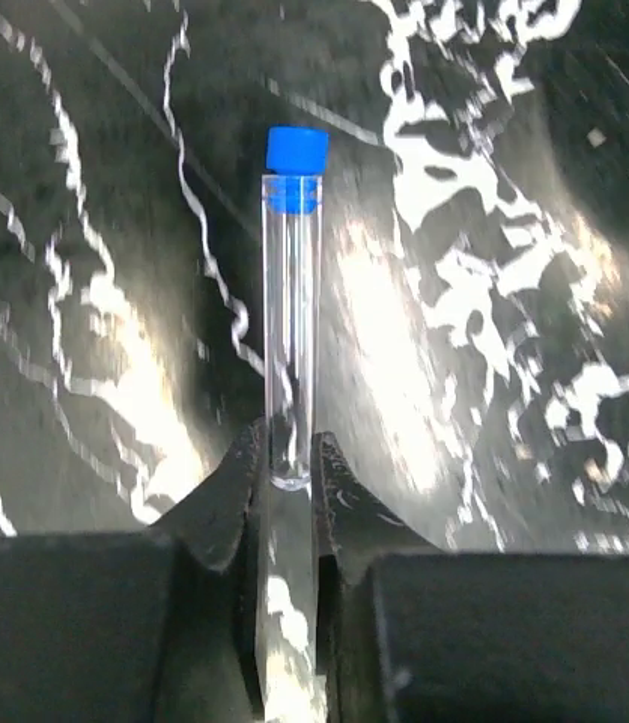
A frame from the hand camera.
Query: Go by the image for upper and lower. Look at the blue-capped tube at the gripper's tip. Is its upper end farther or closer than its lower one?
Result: closer
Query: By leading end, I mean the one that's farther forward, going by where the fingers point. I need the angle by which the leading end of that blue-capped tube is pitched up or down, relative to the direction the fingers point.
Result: 61° up
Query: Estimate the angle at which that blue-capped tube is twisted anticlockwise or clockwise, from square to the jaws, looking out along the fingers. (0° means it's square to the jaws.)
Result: 0°
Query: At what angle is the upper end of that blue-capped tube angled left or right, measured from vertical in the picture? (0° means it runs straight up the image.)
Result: 0°
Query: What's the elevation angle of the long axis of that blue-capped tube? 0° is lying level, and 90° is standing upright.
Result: 2°
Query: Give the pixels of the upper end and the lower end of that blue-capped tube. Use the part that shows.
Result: <292, 127> and <289, 488>
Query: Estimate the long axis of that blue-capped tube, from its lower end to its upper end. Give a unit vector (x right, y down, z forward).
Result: (0.02, -0.94, -0.35)
